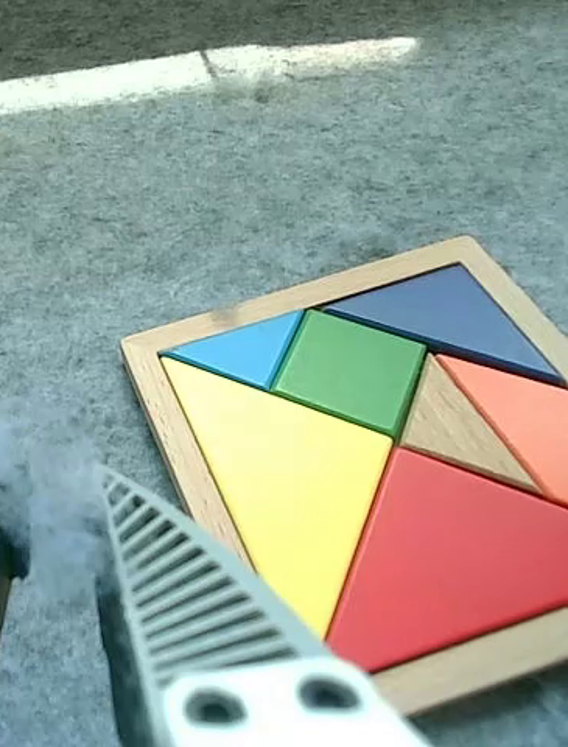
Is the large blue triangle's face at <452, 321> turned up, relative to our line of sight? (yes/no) Yes
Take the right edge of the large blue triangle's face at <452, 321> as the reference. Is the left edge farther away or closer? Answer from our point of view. Closer
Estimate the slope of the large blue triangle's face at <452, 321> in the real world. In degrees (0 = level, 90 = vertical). 1°
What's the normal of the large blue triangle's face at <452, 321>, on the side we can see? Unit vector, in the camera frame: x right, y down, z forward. (0.12, -0.60, -0.79)
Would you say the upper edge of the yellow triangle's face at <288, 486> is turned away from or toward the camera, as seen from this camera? Away from the camera
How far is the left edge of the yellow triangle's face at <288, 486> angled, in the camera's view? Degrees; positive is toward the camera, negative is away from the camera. 8
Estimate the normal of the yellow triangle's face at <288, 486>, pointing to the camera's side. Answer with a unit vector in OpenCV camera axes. (0.11, -0.58, -0.81)
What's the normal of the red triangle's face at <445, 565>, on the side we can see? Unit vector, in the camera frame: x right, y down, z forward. (0.13, -0.58, -0.81)
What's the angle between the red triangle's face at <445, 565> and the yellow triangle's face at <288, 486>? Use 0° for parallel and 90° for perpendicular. 1°
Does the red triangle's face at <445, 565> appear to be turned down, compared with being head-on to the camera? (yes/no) No
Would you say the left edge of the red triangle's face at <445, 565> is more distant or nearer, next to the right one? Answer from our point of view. Nearer
